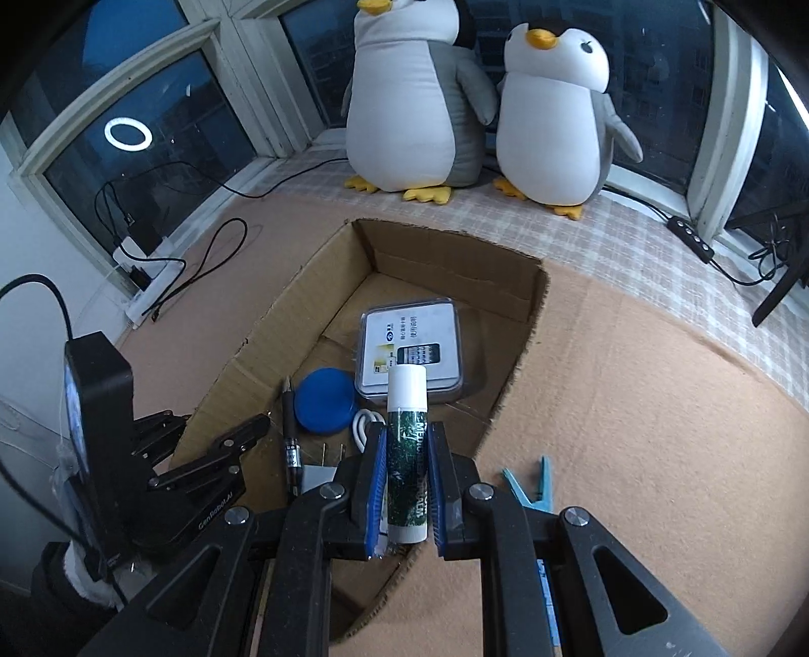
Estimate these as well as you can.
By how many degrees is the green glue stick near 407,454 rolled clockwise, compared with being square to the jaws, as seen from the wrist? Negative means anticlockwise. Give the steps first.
Ends: upper 405,364; lower 408,543
Axis, lower to upper (right, down, forward): x=-0.01, y=-0.95, z=0.31
Fingers: x=0.00, y=-0.19, z=0.98
Result: -1
